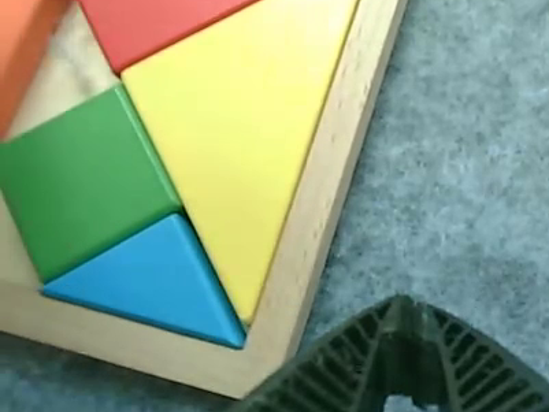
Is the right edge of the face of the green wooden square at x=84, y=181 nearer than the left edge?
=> Yes.
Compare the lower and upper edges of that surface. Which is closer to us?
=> Lower.
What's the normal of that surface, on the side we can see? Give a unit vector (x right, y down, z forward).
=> [-0.28, -0.20, -0.94]
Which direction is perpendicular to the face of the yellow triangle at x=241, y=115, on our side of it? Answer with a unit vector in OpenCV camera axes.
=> [-0.26, -0.20, -0.95]
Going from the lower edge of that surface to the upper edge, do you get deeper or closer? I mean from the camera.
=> Deeper.
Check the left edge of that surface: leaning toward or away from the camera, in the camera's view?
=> Away.
